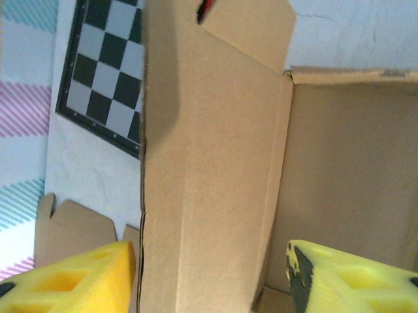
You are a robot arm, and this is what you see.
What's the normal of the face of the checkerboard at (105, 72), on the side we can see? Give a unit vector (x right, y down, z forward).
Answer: x=-0.37, y=0.15, z=-0.92
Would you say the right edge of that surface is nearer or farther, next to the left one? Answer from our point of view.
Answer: Nearer.
